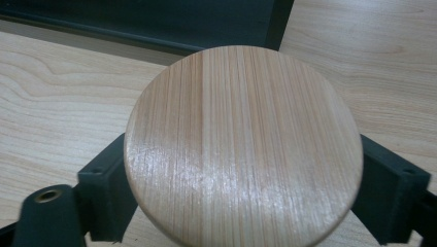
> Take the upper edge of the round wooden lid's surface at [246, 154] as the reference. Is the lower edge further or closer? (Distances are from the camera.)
Closer
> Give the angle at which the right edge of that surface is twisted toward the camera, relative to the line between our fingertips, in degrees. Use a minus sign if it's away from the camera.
1
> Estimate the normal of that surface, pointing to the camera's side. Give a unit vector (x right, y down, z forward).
[-0.01, -0.48, -0.88]
